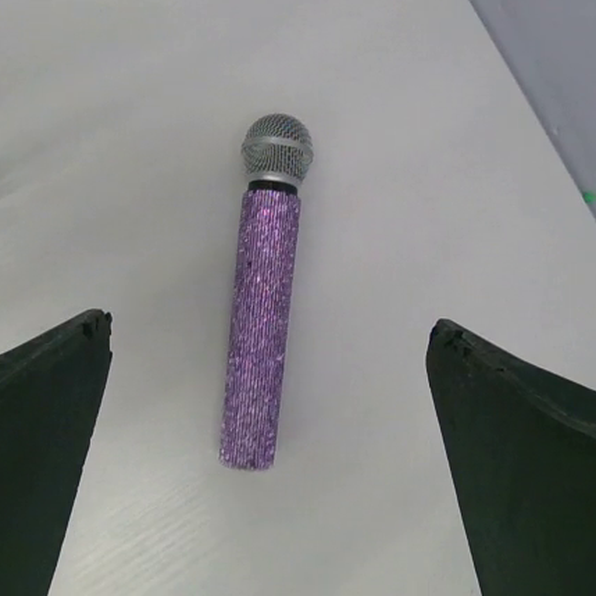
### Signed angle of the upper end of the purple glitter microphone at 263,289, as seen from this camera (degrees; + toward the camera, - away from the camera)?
-3

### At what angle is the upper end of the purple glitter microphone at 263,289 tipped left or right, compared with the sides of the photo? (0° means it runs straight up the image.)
Right by 6°

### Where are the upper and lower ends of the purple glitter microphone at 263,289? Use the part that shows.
281,114 and 244,469

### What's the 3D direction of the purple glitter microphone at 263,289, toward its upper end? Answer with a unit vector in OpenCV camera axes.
(0.10, -0.99, 0.04)

